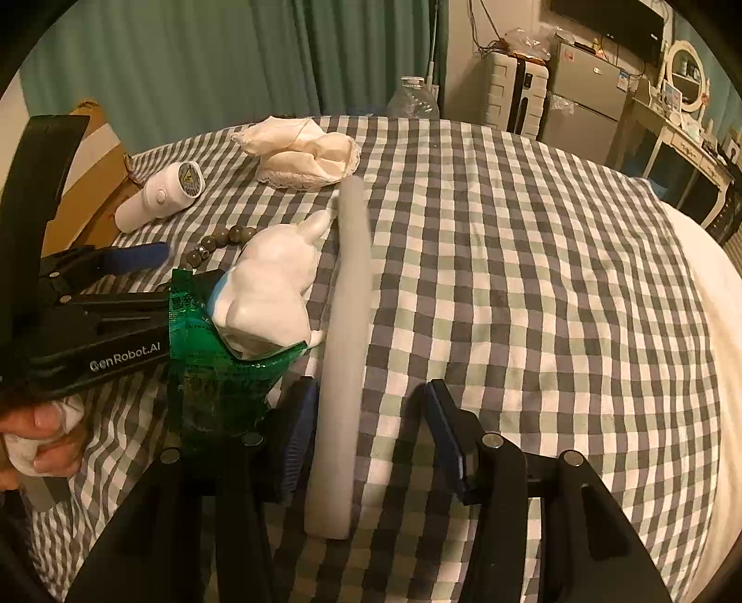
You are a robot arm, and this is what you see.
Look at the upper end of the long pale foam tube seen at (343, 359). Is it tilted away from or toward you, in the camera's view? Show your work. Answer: Ends: upper (362, 177); lower (330, 539)
Axis, lower to upper (right, down, forward): [0.05, -0.85, 0.52]
Result: away from me
